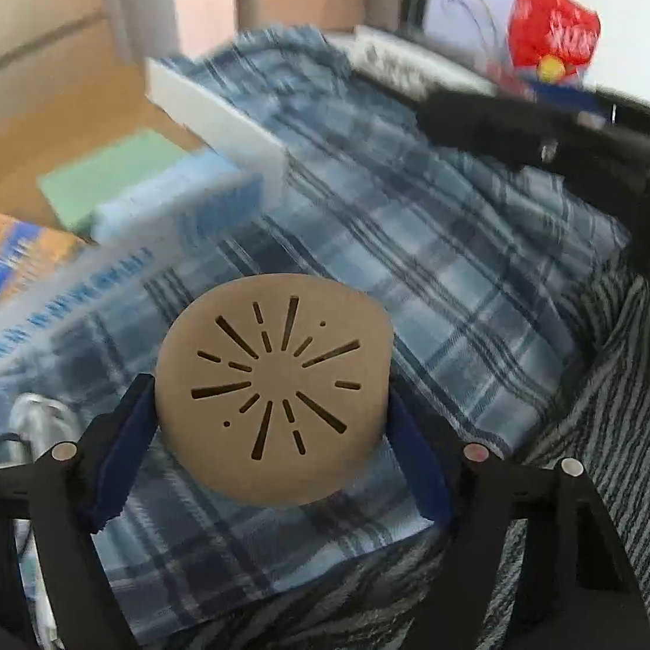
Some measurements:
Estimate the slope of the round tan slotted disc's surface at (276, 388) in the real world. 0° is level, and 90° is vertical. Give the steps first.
Normal (right, down, forward): [0.10, -0.45, -0.89]
Up: [0.12, -0.49, -0.86]
Result: 3 degrees

